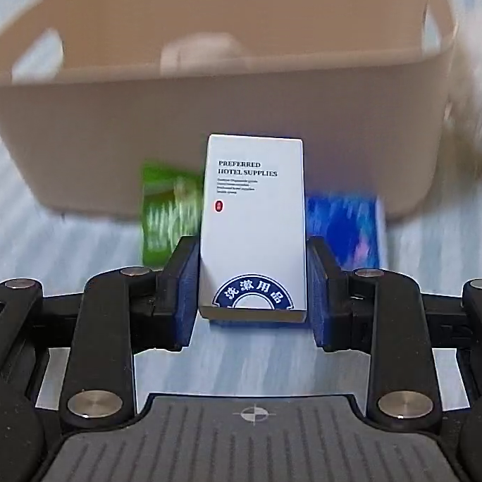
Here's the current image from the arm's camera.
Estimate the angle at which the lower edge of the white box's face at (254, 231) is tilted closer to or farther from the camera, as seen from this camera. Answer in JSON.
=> {"direction": "closer", "degrees": 27}
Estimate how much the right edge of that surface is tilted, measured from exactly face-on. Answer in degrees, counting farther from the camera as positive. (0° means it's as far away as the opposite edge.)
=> 4
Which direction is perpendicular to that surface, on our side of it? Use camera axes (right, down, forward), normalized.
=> (0.04, -0.44, -0.90)
